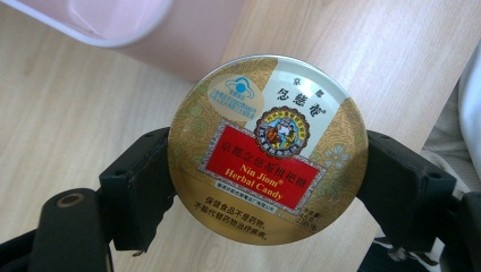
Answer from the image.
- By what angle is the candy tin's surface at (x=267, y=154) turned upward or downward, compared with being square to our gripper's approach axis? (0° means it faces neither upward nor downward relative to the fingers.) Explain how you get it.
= Normal (right, down, forward): x=-0.03, y=0.25, z=-0.97
Fingers: x=0.00, y=-0.30, z=0.95
Result: 3 degrees up
